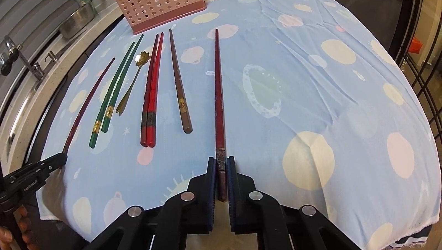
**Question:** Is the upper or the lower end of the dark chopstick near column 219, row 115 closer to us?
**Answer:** the lower end

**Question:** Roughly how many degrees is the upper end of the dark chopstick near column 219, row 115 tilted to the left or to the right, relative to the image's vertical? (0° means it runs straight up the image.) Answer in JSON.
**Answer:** {"direction": "left", "degrees": 2}

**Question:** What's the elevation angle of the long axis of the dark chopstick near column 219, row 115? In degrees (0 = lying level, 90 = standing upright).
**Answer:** 3 degrees

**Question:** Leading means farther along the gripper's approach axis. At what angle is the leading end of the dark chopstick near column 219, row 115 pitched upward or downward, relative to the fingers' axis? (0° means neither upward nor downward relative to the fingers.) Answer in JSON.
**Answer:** {"direction": "up", "degrees": 40}

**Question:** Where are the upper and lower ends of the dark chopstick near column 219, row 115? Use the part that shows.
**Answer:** column 216, row 28 and column 222, row 201

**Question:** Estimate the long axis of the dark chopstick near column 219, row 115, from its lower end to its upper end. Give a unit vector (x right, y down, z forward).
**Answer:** (-0.03, -0.83, 0.55)

